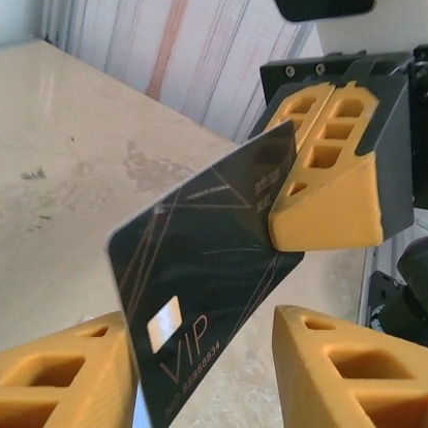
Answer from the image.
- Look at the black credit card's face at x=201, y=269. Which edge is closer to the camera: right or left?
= Left.
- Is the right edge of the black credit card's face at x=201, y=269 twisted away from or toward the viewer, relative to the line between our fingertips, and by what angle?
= 55° away.
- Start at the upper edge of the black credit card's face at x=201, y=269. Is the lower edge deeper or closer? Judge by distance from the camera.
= Deeper.
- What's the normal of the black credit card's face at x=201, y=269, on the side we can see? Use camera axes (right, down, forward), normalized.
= (0.83, 0.16, -0.53)
